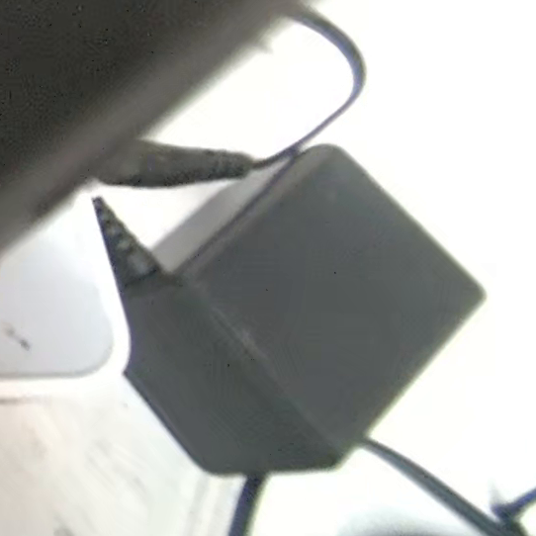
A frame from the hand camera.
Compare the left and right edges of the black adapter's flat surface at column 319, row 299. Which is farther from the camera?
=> the right edge
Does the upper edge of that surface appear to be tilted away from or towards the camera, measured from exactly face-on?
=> away from the camera
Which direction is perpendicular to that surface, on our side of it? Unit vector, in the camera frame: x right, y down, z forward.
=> [0.69, -0.34, -0.65]
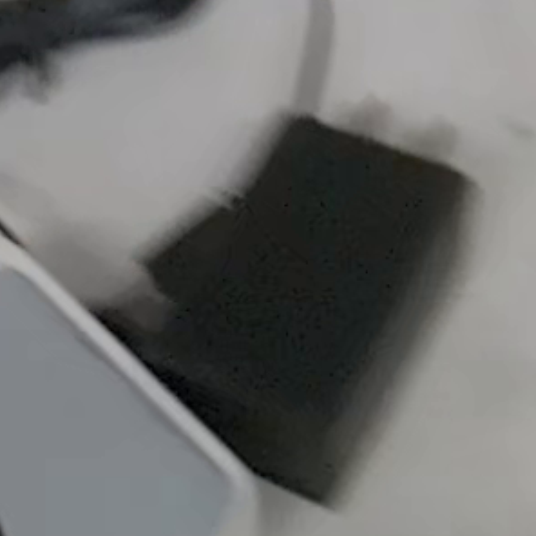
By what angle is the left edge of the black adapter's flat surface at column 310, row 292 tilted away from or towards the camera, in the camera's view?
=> away from the camera by 5 degrees
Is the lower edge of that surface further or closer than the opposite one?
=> closer
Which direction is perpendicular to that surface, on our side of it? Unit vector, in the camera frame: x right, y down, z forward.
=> [-0.10, -0.57, -0.82]
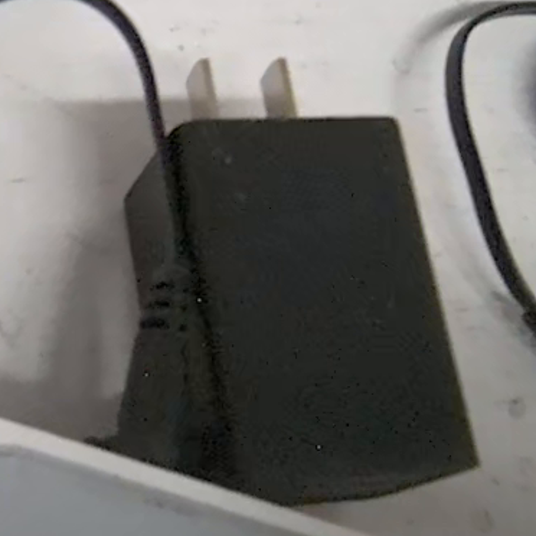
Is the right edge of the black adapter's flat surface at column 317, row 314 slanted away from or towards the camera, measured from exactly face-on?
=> away from the camera
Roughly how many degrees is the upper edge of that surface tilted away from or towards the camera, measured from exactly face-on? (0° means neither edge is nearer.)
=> away from the camera by 22 degrees
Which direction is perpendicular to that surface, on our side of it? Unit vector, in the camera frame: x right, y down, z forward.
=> [0.50, -0.35, -0.79]
